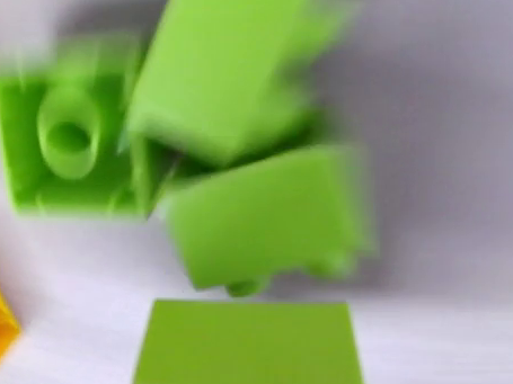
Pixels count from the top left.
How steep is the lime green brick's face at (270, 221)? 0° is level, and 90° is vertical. 4°
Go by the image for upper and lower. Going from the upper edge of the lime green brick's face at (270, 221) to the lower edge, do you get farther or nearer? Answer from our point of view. Farther
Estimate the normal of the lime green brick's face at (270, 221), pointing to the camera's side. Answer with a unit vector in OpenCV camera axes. (-0.04, 0.33, -0.94)
